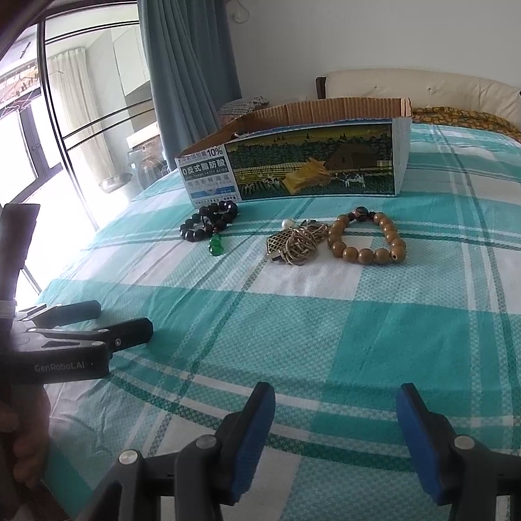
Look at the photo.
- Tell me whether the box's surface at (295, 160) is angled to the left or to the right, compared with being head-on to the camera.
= to the left
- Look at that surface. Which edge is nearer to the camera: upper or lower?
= the upper edge
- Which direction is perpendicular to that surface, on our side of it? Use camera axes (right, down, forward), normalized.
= (-0.39, 0.63, -0.67)
